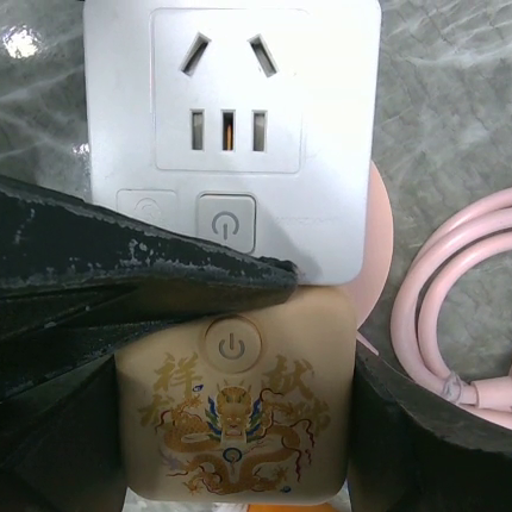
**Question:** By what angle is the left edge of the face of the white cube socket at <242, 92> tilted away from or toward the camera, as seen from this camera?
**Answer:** 3° away

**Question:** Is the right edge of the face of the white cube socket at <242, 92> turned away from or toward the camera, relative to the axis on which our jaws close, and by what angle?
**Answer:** 1° toward

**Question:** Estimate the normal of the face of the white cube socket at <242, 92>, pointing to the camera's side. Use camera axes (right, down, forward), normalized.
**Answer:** x=-0.03, y=0.18, z=-0.98

